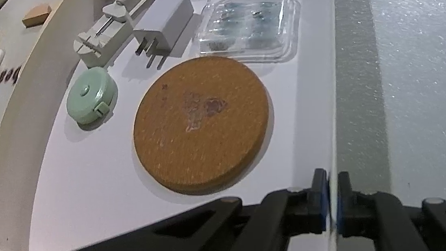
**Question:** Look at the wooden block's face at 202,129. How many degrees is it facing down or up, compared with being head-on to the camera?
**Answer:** Up by 28 degrees

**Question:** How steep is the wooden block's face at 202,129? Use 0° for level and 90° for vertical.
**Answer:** 0 degrees

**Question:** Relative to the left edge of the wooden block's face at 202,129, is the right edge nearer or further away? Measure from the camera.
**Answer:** Nearer

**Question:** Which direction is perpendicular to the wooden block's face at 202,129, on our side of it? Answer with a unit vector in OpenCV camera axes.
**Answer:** (-0.30, -0.45, -0.84)

